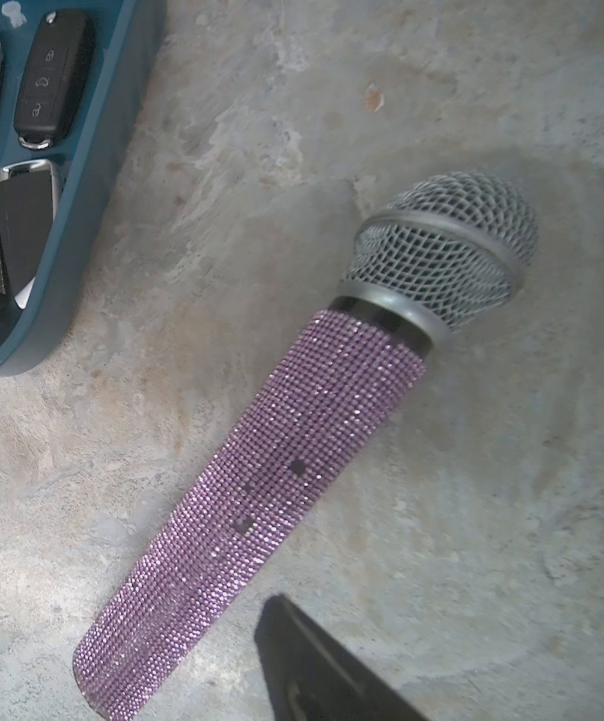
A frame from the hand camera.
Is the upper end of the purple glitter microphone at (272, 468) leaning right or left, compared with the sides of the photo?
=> right
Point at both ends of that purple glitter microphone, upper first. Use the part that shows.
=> (502, 180) and (86, 701)
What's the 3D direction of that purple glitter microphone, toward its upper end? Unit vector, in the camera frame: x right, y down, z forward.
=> [0.57, -0.82, 0.10]
